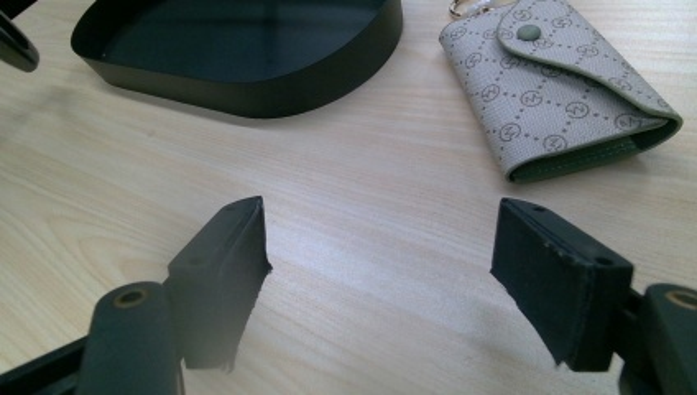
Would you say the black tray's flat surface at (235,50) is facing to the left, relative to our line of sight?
yes

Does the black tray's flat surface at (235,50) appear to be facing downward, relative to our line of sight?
no

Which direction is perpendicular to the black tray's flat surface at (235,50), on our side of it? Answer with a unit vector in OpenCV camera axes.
(-0.26, -0.51, -0.82)

